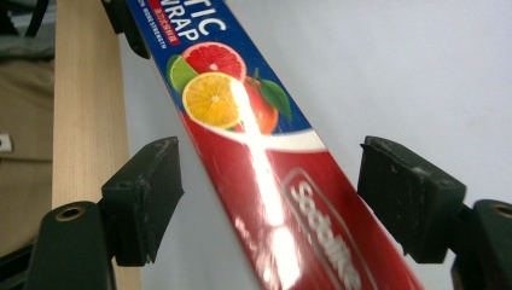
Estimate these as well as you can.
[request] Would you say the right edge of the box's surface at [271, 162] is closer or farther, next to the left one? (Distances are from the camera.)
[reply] farther
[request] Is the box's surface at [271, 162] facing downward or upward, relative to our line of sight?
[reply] up
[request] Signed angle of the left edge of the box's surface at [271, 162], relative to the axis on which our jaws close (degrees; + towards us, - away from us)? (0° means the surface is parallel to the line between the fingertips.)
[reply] 5
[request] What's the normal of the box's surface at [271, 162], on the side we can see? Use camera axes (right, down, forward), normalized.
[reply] (0.09, -0.37, -0.92)
